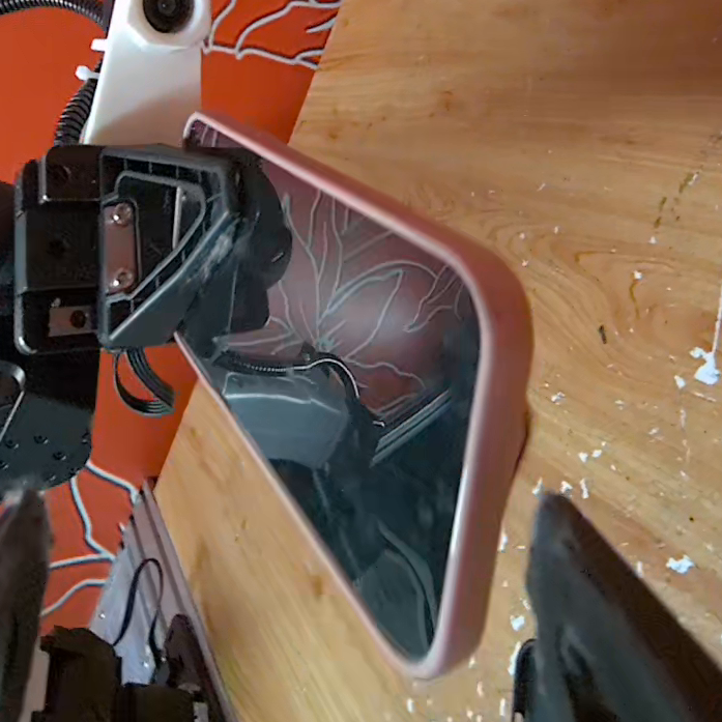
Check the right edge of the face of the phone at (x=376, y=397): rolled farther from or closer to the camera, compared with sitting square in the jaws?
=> Closer to the camera
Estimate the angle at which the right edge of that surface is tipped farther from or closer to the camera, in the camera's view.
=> 58° closer to the camera
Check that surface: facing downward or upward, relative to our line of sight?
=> Downward
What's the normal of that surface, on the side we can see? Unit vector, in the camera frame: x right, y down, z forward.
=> x=-0.85, y=0.11, z=-0.52
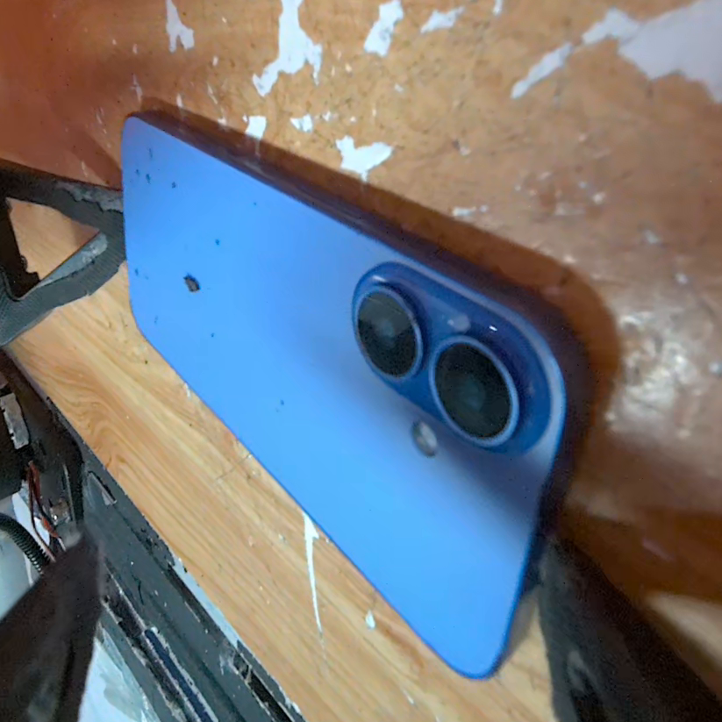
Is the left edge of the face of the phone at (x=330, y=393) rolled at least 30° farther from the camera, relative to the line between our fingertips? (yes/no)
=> Yes
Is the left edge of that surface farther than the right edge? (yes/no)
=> Yes
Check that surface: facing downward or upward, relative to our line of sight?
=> Downward
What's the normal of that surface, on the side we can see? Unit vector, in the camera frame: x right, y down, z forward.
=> x=-0.72, y=0.31, z=-0.62
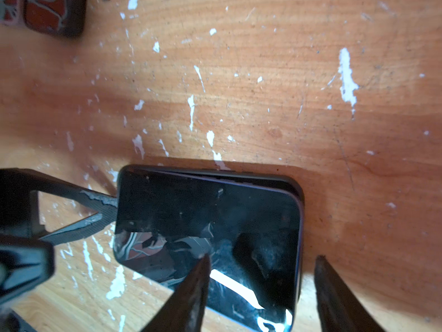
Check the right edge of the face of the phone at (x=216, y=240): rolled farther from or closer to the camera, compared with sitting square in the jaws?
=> Closer to the camera
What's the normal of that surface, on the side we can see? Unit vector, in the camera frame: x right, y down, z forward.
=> x=-0.55, y=0.06, z=-0.83
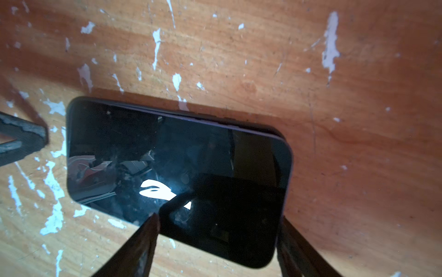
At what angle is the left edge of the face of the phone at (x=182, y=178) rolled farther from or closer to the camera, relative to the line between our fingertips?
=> 12° farther from the camera
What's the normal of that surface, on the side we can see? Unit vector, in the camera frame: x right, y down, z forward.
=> x=-0.17, y=0.20, z=-0.97
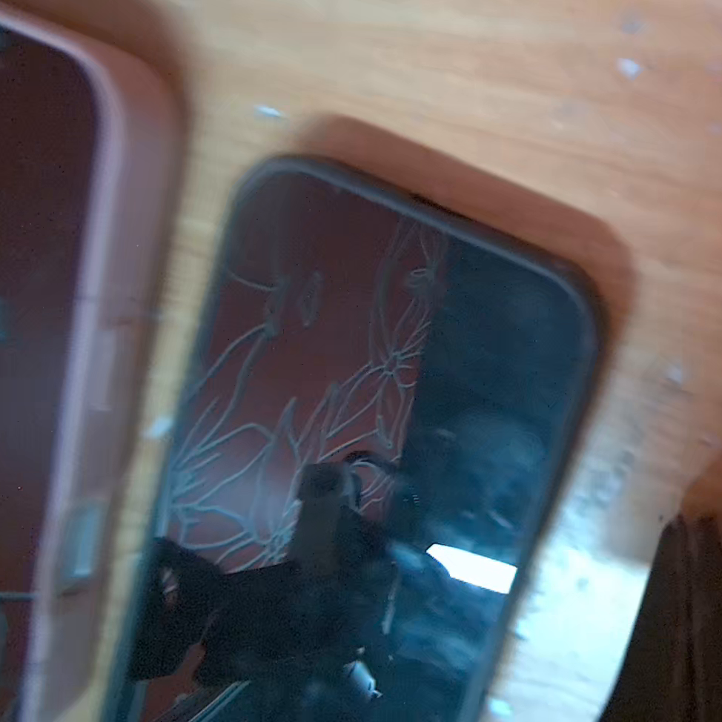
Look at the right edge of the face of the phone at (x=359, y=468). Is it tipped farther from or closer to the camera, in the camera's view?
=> Closer to the camera
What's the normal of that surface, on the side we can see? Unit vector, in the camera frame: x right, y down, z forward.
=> x=-0.61, y=0.28, z=-0.75
